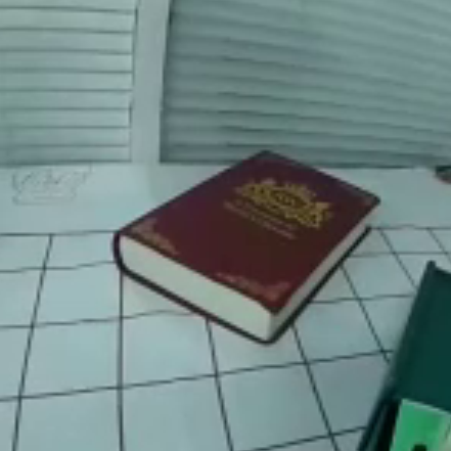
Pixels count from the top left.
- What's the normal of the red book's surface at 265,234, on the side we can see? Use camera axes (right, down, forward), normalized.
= x=0.06, y=-0.83, z=-0.56
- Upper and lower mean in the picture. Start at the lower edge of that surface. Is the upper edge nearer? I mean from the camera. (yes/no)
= no
